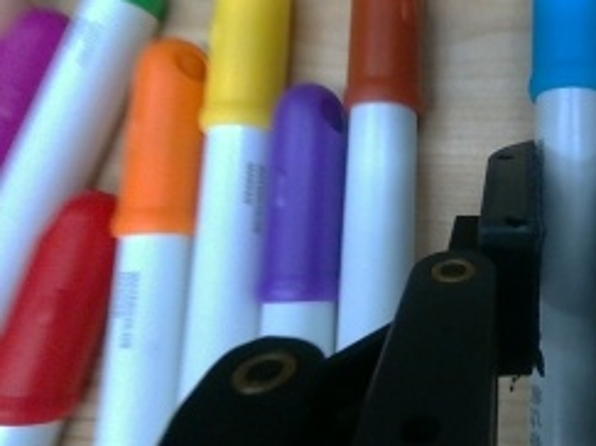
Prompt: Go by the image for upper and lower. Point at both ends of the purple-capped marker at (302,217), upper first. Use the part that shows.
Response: (309,84) and (296,356)

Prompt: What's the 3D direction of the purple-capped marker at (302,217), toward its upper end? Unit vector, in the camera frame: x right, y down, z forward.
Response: [0.03, -0.99, 0.14]

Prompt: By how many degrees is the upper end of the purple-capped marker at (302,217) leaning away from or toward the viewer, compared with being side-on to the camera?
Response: 9° away

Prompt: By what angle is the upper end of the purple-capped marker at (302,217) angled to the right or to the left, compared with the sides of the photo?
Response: 3° right

